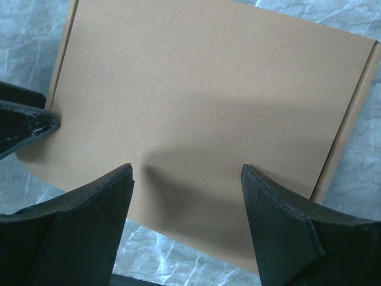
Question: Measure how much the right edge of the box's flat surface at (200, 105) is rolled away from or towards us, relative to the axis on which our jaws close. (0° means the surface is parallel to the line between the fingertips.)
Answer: towards us by 9°

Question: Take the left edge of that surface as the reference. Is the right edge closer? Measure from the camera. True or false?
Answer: true

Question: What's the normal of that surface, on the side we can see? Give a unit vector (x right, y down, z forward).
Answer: x=-0.19, y=0.07, z=-0.98

